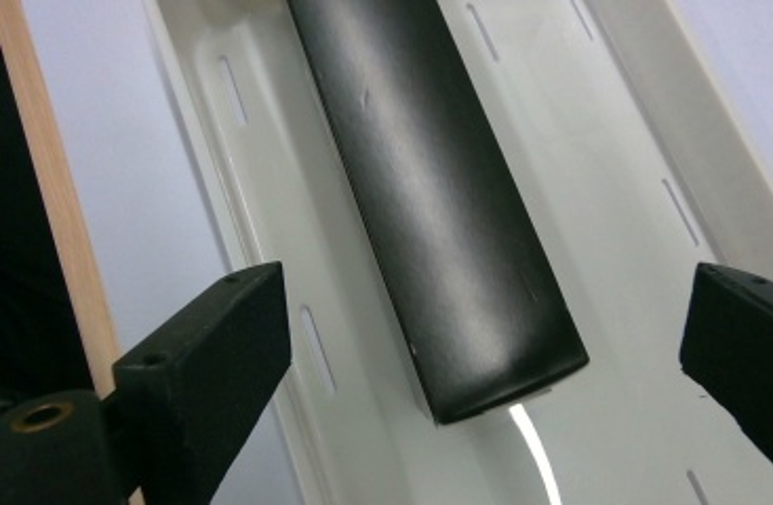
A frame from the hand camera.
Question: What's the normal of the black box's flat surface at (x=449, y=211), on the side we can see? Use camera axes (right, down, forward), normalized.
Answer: [-0.02, -0.21, -0.98]

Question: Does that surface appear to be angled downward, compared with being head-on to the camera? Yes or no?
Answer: No

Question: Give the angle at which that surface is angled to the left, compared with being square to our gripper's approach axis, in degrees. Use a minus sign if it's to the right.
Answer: -7

